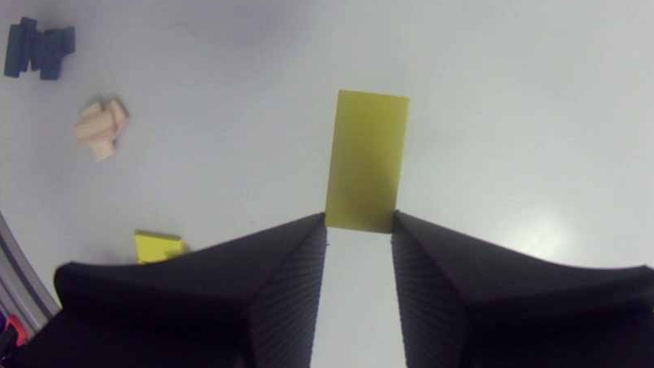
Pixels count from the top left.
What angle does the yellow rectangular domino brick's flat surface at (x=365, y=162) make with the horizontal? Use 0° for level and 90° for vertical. 5 degrees
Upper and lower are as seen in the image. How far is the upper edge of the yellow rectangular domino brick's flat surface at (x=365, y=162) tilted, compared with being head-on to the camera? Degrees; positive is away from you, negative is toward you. -6
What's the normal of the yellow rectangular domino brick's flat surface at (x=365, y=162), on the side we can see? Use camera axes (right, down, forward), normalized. [-0.11, 0.16, -0.98]
